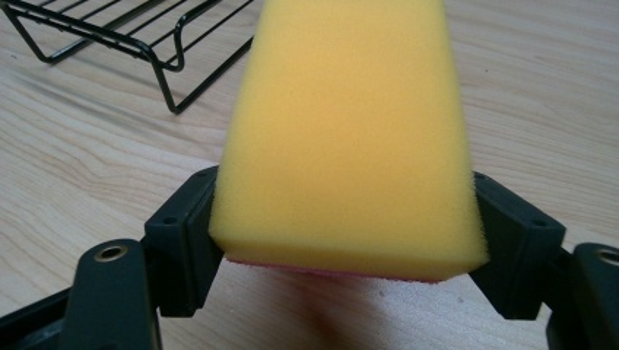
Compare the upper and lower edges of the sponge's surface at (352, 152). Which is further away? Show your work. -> Normal (right, down, forward): (0.00, -0.41, -0.91)
Result: upper
